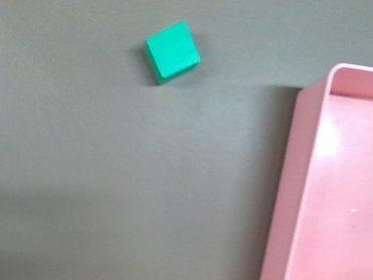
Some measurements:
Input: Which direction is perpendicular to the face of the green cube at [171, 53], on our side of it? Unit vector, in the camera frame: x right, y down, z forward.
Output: (0.11, -0.02, -0.99)
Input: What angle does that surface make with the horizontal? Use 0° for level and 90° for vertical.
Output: 1°
